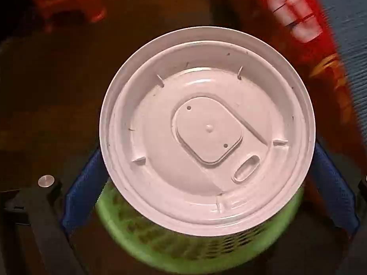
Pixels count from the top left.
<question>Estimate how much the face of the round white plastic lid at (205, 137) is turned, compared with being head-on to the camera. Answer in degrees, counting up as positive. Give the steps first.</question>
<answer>Normal (right, down, forward): [-0.12, -0.20, -0.97]
Result: 12</answer>
